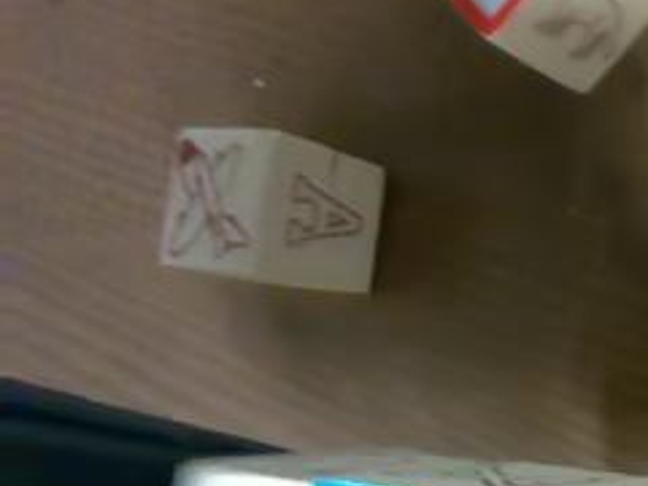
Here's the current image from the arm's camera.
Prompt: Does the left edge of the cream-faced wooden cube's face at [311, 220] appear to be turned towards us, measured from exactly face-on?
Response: Yes

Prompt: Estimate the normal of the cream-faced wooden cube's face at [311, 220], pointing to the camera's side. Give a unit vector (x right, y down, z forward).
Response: x=0.66, y=0.02, z=-0.75

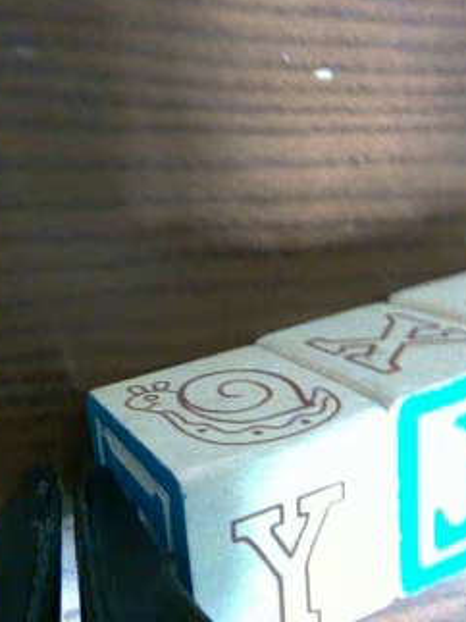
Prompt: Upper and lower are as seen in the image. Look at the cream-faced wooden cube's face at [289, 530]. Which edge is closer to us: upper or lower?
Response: Upper

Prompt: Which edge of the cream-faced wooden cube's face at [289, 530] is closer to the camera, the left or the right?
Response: Left

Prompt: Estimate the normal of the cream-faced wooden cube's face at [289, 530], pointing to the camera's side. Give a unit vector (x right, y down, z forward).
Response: x=0.51, y=0.22, z=-0.83

